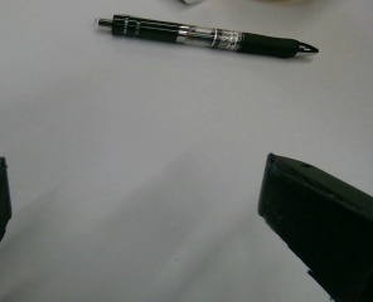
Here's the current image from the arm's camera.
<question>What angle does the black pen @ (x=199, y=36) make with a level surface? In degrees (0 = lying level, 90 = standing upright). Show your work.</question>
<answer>Ends: left (x=98, y=22); right (x=317, y=53)
Axis, right to left (right, down, forward): [-0.94, -0.12, -0.31]
Up: [0.33, -0.51, -0.80]
Result: 0 degrees</answer>
